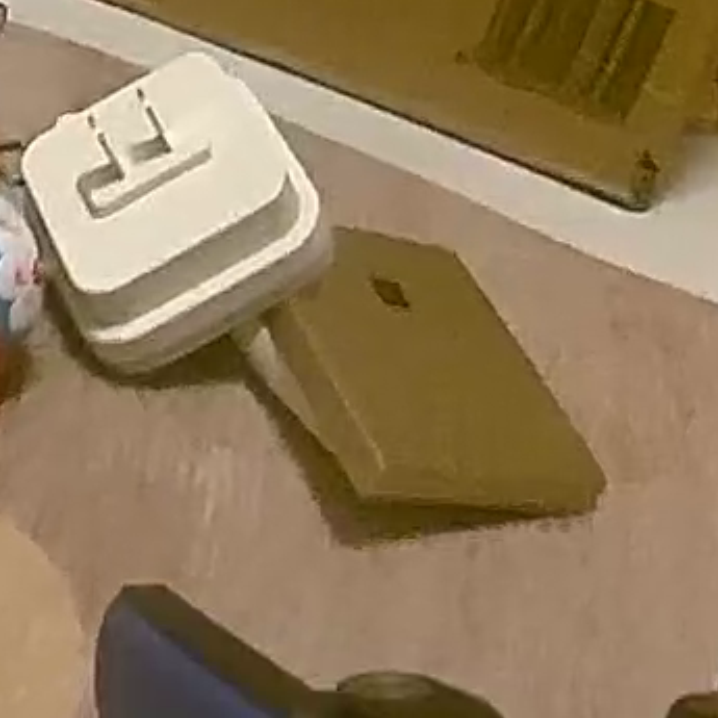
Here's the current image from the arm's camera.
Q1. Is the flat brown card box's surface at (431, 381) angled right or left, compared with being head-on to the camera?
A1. Right

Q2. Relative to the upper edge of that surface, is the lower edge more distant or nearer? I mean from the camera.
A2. Nearer

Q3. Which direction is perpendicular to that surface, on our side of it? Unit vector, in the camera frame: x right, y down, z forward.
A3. [0.57, -0.67, -0.47]

